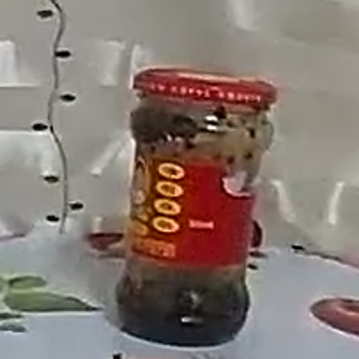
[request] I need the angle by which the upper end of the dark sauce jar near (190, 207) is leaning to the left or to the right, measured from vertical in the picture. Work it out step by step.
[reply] Ends: upper (202, 72); lower (177, 345)
Result: To the right by 5 degrees.
